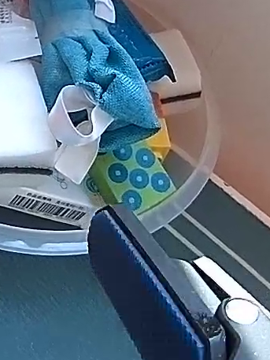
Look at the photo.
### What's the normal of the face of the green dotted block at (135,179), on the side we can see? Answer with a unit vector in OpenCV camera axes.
x=0.29, y=-0.35, z=-0.89

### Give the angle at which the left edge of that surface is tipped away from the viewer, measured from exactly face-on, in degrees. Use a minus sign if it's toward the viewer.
-18

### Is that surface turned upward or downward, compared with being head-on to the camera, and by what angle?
21 degrees up

